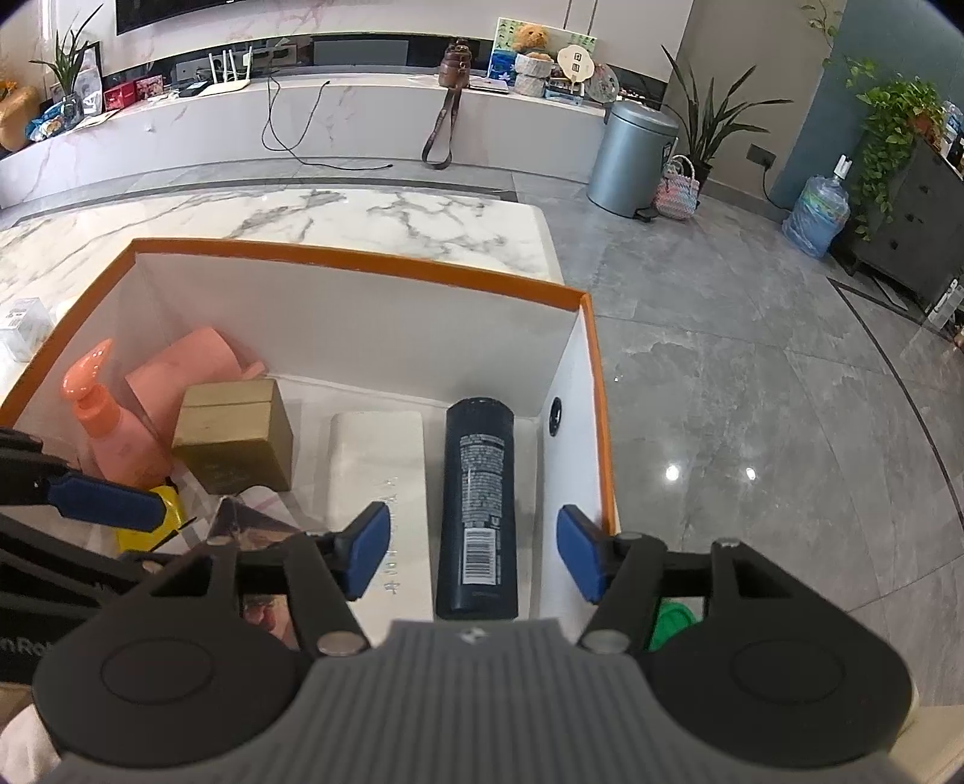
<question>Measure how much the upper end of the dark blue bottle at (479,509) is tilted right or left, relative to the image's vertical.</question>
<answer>0 degrees</answer>
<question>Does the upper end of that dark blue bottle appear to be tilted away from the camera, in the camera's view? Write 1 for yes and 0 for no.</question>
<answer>1</answer>
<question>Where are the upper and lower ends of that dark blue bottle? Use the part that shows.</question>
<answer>(478,397) and (479,619)</answer>
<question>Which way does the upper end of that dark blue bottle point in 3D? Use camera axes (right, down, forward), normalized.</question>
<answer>(-0.01, -0.76, 0.65)</answer>
